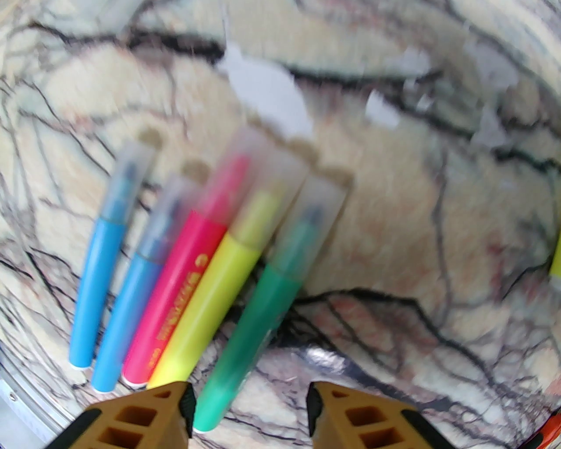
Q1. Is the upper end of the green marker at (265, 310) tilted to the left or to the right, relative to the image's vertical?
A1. Right

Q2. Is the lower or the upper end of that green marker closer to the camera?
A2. Upper

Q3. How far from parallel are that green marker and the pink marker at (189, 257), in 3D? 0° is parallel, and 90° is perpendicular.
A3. 4 deg

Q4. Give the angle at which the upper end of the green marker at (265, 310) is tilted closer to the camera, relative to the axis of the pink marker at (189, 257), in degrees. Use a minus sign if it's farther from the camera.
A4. 1

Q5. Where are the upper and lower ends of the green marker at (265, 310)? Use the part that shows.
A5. (329, 180) and (196, 431)

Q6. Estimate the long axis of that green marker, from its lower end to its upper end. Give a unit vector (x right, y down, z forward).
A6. [0.43, -0.90, -0.08]

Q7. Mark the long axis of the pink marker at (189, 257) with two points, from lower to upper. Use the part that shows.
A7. (129, 385) and (258, 130)

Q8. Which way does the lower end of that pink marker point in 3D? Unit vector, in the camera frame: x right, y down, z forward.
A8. [-0.49, 0.87, 0.07]

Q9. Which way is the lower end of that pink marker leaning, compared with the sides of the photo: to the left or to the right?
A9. Left

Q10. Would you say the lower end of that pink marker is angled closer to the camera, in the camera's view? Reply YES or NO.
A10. NO

